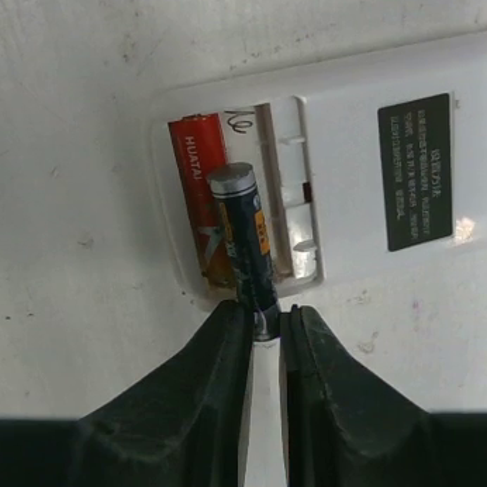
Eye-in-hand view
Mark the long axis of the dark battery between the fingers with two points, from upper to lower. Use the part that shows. 230,163 and 268,340
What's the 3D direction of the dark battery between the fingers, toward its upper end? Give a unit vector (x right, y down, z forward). x=-0.19, y=-0.88, z=-0.44
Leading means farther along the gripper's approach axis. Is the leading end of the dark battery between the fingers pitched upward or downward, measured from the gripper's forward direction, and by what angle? up by 67 degrees
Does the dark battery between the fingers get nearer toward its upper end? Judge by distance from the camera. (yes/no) yes
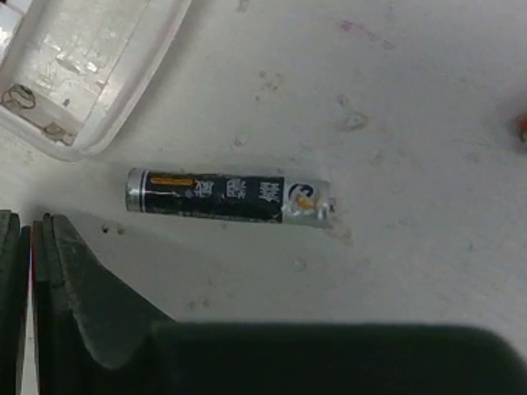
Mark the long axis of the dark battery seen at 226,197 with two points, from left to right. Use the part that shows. 126,190 and 334,205
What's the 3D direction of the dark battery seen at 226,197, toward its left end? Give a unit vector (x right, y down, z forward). x=-1.00, y=-0.06, z=-0.01
